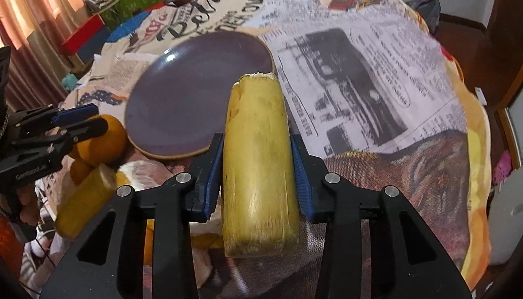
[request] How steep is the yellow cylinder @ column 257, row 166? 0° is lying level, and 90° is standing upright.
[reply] 5°.
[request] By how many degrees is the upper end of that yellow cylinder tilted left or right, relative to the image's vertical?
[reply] 4° left.
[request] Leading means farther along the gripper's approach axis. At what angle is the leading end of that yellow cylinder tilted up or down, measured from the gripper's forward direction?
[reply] 35° up.
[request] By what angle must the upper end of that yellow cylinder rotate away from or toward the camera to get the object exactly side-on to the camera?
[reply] Turn it 23° toward the camera.
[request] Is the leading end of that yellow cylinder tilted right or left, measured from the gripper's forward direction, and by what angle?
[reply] 4° left.
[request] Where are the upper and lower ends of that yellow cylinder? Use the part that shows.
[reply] column 251, row 73 and column 263, row 256
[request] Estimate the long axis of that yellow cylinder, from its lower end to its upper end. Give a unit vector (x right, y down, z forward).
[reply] x=-0.07, y=-0.92, z=0.39
